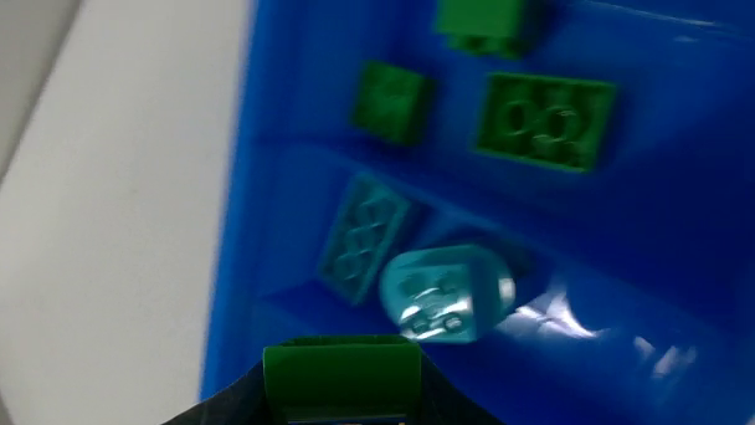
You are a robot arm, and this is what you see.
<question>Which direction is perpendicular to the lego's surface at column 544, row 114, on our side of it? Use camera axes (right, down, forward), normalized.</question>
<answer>(-0.52, 0.03, -0.85)</answer>
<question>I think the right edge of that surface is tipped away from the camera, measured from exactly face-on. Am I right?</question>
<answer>no</answer>
